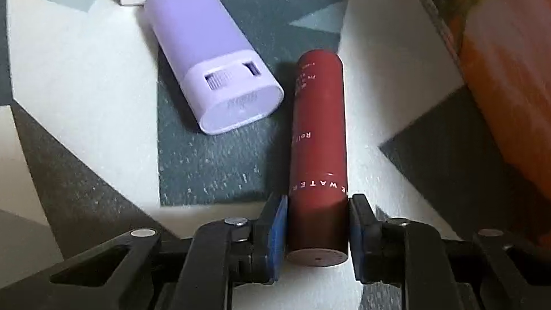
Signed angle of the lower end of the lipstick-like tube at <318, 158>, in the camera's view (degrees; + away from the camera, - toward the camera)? -44
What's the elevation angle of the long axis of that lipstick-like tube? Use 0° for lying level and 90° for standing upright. 9 degrees
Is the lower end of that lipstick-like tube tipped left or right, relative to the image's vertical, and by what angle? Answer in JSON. {"direction": "left", "degrees": 1}
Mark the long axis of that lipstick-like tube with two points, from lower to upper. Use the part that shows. <317, 267> and <319, 50>
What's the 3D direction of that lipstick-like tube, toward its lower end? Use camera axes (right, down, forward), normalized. (-0.08, 0.75, -0.65)
